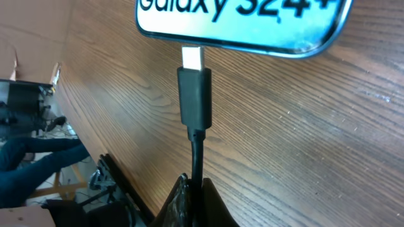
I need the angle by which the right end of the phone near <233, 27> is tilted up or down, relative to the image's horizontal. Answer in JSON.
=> {"direction": "down", "degrees": 3}
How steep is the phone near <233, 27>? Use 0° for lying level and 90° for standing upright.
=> 5°
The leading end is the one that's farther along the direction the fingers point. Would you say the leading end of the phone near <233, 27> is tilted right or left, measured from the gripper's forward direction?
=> left
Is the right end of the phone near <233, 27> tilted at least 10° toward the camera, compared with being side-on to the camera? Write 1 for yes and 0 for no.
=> 1
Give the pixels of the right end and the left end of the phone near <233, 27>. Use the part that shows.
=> <343, 33> and <135, 23>
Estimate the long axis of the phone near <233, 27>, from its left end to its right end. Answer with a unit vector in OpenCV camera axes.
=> (0.81, 0.26, -0.52)
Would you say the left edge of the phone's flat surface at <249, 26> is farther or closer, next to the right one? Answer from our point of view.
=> farther
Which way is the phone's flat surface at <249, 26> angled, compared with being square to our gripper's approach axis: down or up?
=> up
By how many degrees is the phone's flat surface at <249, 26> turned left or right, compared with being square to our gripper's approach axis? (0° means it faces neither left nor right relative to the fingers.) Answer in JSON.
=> {"direction": "left", "degrees": 35}
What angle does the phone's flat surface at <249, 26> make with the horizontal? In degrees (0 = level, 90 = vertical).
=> 11°
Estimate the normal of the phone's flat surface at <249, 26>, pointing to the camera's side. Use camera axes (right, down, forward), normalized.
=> (-0.57, 0.17, -0.80)
